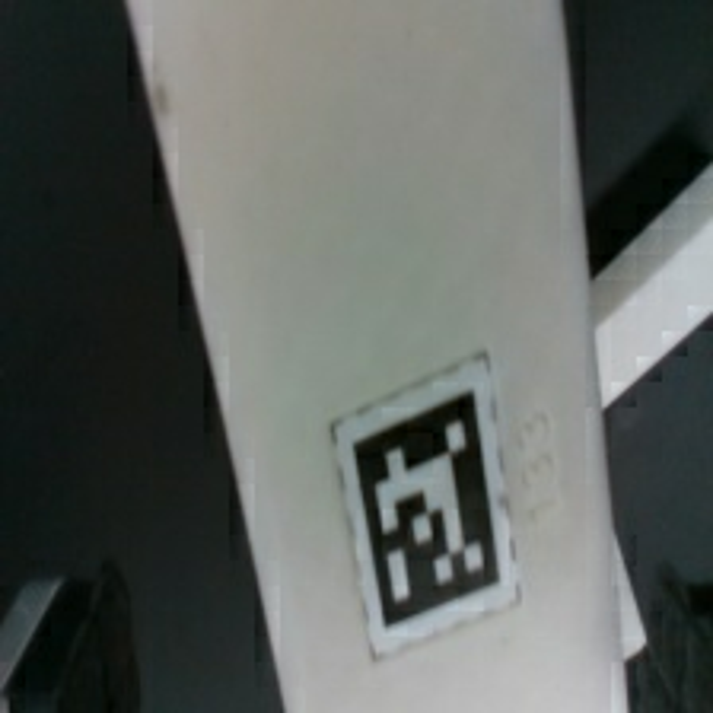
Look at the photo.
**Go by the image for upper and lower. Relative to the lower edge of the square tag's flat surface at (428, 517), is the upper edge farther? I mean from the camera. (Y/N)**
N

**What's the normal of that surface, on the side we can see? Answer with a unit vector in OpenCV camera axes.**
(-0.07, 0.26, -0.96)

